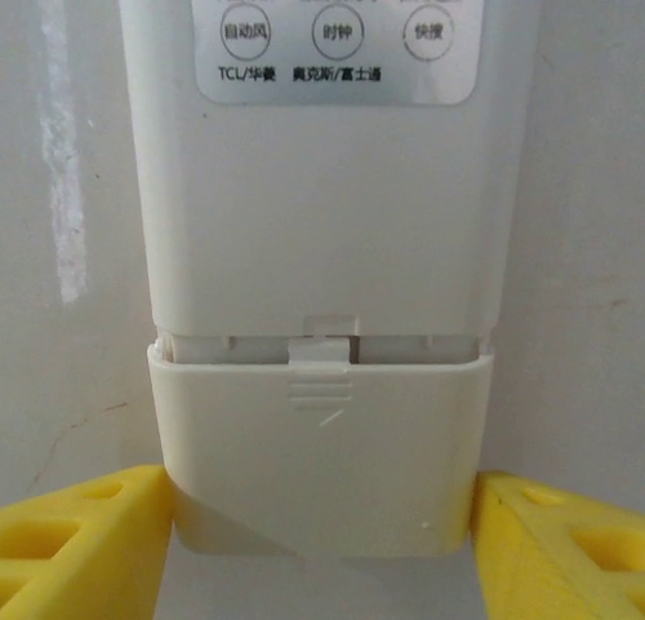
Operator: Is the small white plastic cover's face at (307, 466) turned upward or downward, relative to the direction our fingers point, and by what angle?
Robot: 8° upward.
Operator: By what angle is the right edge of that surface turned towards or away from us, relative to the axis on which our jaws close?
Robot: 0°.
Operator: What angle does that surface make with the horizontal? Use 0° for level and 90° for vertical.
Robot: 3°.
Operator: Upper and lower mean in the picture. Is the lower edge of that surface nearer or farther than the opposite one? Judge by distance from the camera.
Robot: Farther.
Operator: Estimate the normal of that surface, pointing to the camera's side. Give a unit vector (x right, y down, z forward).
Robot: x=0.01, y=0.33, z=-0.94
